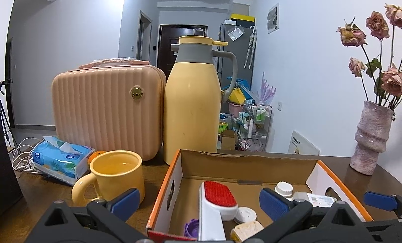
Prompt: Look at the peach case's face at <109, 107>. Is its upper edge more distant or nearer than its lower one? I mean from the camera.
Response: nearer

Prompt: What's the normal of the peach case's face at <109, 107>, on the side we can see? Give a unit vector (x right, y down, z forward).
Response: [0.05, 0.26, -0.96]

